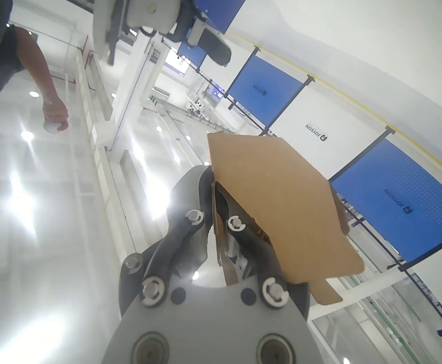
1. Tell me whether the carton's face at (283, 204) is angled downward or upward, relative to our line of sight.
Up.
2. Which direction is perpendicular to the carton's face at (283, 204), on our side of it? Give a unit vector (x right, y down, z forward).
x=0.05, y=-0.74, z=-0.67
